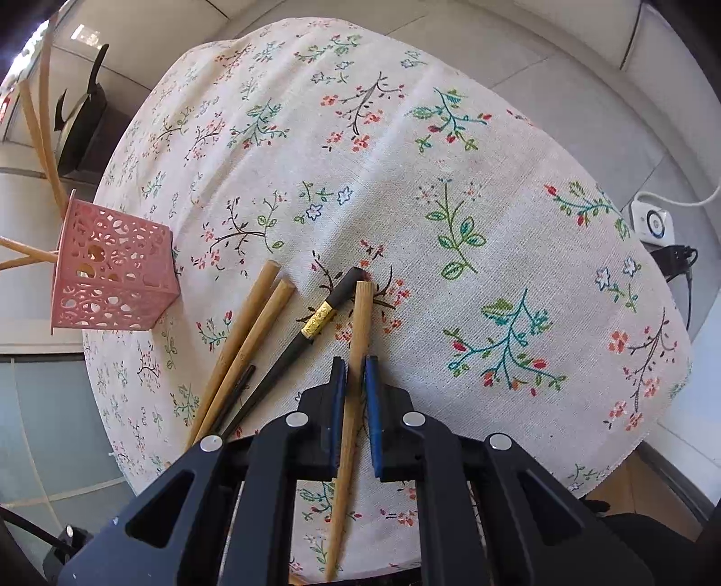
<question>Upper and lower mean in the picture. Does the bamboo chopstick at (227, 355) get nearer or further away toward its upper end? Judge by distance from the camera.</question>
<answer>Nearer.</answer>
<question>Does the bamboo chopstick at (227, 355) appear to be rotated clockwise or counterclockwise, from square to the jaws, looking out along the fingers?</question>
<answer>CW.</answer>
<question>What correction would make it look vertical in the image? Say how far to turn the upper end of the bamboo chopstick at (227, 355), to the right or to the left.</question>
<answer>Turn it left by 26°.</answer>
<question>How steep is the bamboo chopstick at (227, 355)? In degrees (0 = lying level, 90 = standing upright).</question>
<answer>0°.</answer>
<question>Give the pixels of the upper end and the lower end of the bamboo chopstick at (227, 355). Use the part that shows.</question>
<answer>(277, 263) and (186, 450)</answer>
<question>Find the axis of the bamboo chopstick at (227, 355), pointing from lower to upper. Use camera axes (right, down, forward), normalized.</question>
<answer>[0.56, -0.82, -0.16]</answer>
